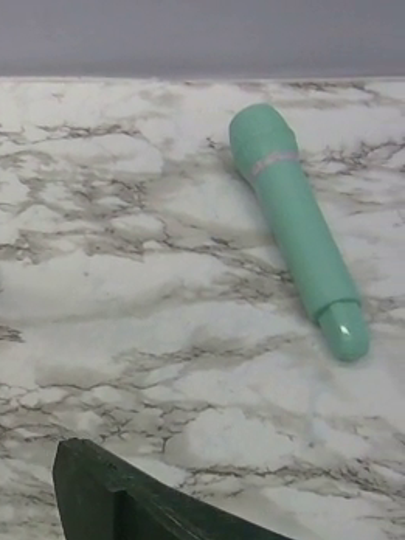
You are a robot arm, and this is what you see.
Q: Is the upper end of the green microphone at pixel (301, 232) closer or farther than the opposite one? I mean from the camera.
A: Farther
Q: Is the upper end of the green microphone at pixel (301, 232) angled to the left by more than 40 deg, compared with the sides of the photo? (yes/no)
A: No
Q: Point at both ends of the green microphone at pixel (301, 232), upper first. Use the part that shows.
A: (246, 108) and (357, 359)
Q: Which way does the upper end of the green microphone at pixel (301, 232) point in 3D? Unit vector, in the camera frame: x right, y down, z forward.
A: (-0.27, -0.80, 0.54)
